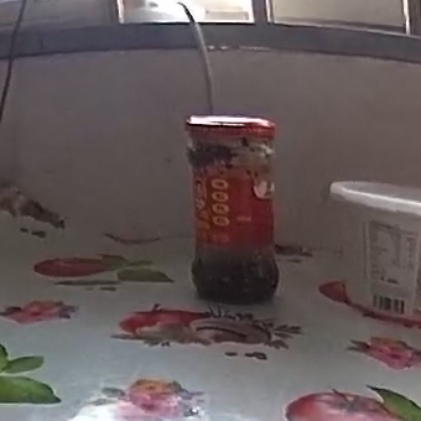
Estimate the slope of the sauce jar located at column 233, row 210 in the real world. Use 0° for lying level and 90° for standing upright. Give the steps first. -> Ends: upper column 228, row 116; lower column 235, row 304
Axis, lower to upper (right, down, forward): [-0.01, -0.98, -0.18]
Up: [0.00, -0.98, -0.17]
Result: 90°
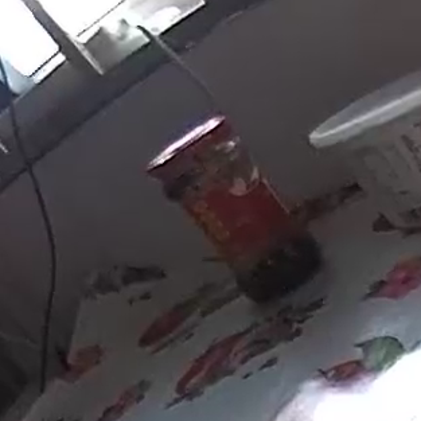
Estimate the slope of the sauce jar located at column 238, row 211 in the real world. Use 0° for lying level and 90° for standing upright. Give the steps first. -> Ends: lower column 295, row 287; upper column 180, row 137
Axis, upper to lower (right, down, forward): [0.59, 0.79, 0.16]
Up: [-0.59, -0.79, -0.16]
Result: 90°
